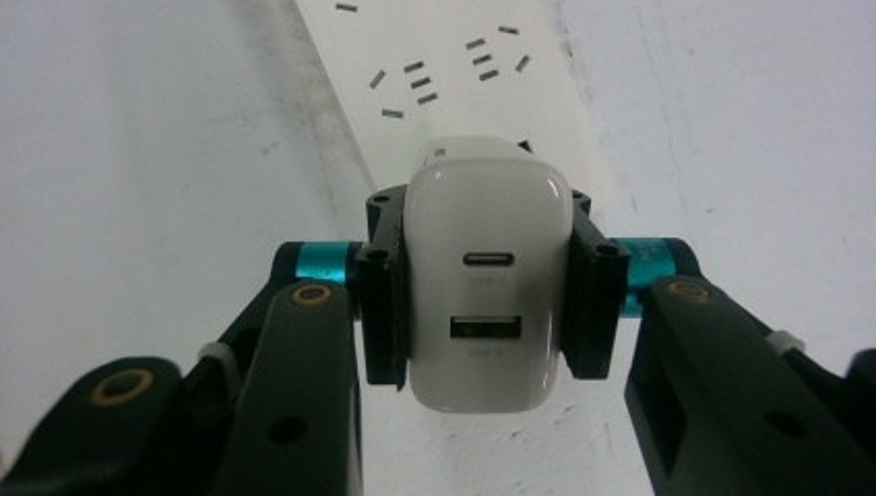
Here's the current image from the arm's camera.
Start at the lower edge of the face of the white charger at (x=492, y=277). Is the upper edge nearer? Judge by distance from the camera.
Yes
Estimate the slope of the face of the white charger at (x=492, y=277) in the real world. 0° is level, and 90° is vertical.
19°
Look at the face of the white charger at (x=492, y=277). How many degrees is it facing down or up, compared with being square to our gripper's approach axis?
3° up
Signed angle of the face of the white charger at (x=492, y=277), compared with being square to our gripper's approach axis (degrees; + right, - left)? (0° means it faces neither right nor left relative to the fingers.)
-2
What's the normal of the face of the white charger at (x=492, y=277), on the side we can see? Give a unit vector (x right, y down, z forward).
x=-0.02, y=0.26, z=-0.96
